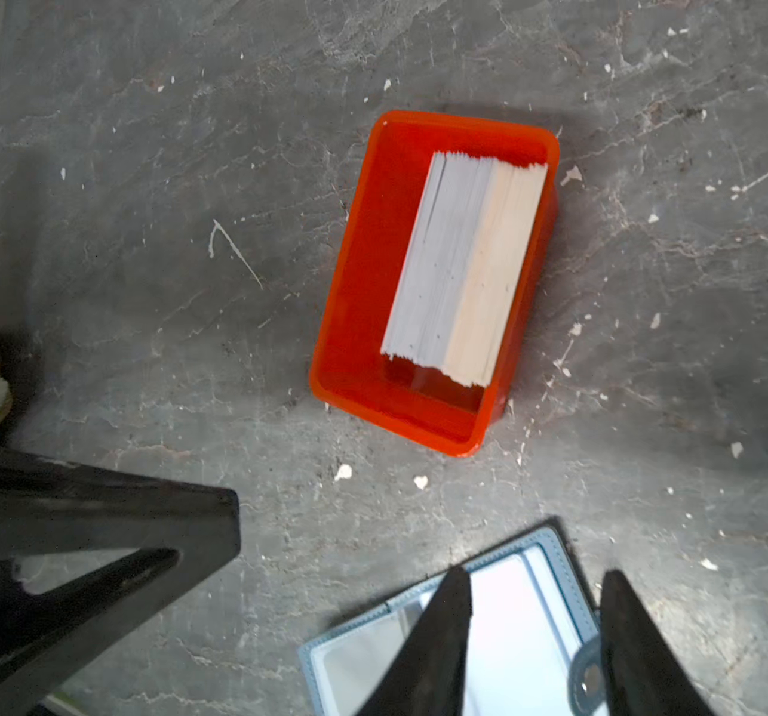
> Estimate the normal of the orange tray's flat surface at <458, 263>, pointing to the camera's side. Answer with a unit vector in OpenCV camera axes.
(-0.62, -0.07, -0.78)
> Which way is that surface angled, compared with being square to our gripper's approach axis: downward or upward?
Up.
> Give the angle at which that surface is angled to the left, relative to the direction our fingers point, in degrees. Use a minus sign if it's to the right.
20
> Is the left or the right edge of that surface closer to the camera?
Right.
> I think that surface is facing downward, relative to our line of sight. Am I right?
No.
